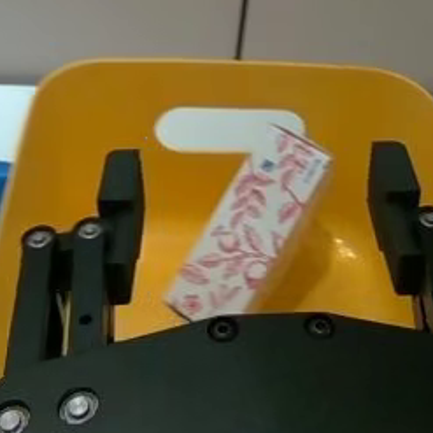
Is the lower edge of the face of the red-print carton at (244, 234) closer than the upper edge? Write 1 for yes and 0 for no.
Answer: 1
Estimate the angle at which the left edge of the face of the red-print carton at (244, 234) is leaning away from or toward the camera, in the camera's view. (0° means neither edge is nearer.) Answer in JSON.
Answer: {"direction": "away", "degrees": 11}
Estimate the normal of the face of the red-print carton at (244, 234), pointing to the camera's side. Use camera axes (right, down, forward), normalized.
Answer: x=-0.23, y=-0.21, z=-0.95
